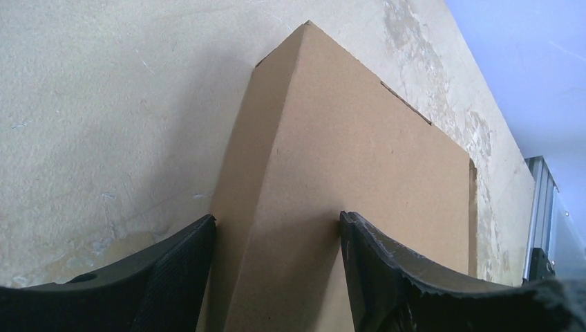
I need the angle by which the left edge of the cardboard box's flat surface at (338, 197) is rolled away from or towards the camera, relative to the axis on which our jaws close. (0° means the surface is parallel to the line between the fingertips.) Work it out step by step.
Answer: Normal (right, down, forward): x=0.57, y=-0.15, z=-0.81
Line between the fingertips: x=1.00, y=0.01, z=0.00
Result: towards by 35°
